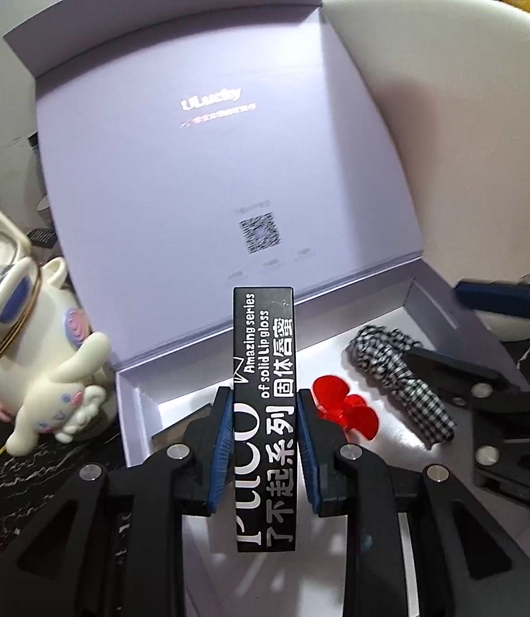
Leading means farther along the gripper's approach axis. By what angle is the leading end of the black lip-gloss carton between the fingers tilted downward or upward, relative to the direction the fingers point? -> upward by 55°
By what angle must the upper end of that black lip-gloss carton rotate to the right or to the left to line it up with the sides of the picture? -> turn it to the right by 1°
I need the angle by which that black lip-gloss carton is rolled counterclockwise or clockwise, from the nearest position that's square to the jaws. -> counterclockwise by 1°
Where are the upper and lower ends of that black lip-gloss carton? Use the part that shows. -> (262, 286) and (267, 552)
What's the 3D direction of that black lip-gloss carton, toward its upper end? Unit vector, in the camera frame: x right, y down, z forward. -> x=-0.02, y=-0.92, z=0.38
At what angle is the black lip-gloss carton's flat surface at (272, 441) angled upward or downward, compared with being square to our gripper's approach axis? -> upward by 37°
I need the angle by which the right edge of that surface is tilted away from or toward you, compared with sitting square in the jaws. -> away from me by 1°
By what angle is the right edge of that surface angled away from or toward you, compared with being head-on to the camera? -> away from me by 4°
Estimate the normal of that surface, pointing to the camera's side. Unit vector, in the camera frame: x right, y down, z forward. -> x=0.04, y=-0.40, z=-0.92
